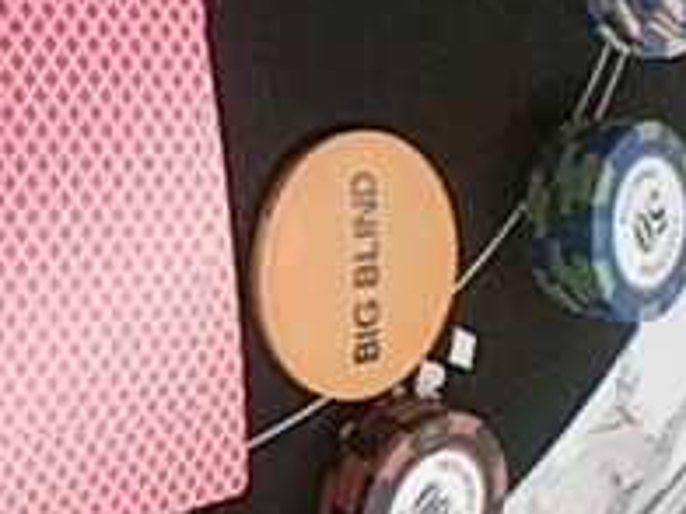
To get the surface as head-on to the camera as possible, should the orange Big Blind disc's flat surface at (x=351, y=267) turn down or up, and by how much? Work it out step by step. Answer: Normal (right, down, forward): (0.61, 0.12, -0.78)
Result: turn it up by 9 degrees
